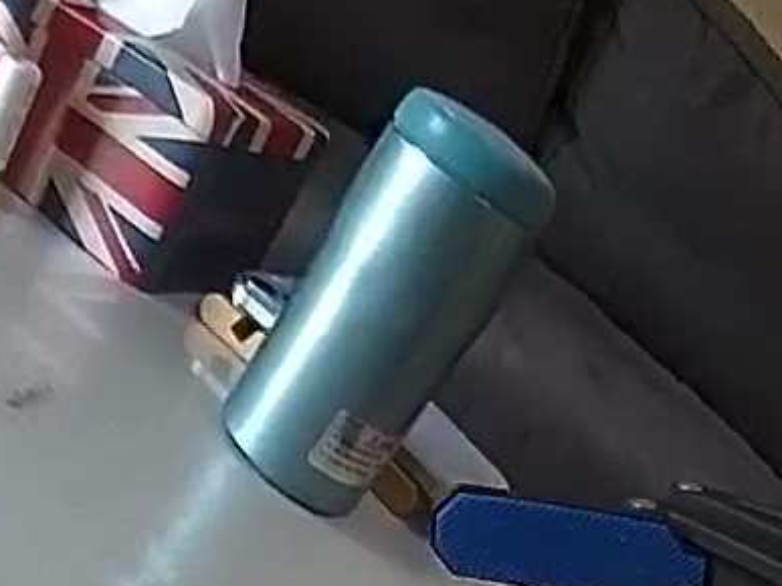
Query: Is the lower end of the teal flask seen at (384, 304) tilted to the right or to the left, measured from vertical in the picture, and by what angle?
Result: 30° to the left
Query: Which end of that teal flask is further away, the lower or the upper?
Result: the lower end
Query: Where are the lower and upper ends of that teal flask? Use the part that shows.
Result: (273, 488) and (485, 118)
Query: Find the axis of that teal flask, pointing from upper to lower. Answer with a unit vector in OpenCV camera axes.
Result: [-0.53, 0.82, 0.23]
